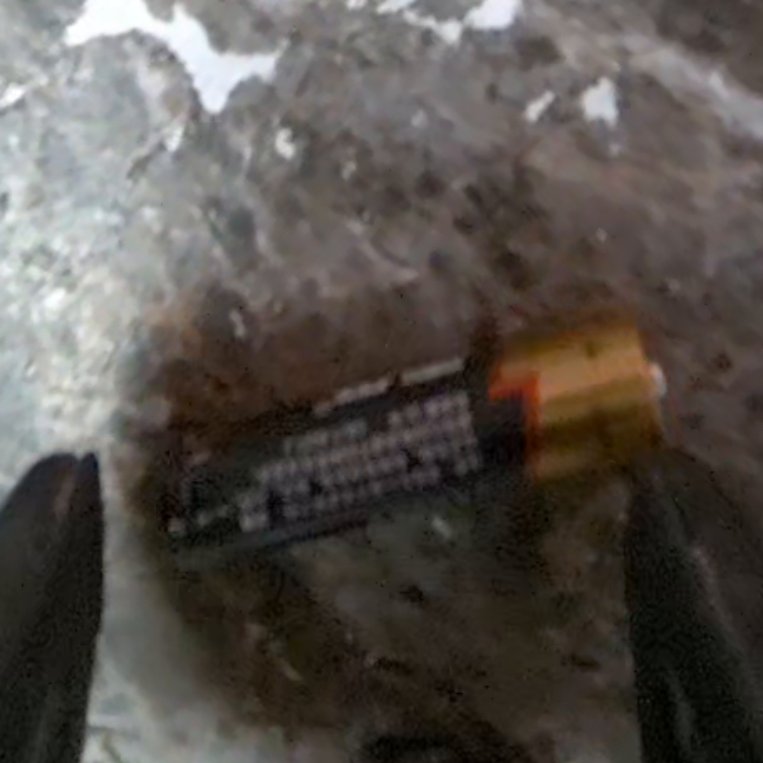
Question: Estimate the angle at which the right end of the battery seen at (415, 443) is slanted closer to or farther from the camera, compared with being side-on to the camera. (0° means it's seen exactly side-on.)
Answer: Closer to the camera by 3°.

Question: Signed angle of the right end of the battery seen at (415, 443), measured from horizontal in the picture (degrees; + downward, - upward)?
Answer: -15

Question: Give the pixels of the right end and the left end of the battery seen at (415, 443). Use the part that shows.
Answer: (664, 377) and (161, 510)

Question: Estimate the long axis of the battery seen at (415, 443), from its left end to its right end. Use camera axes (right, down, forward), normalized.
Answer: x=0.97, y=-0.22, z=-0.06

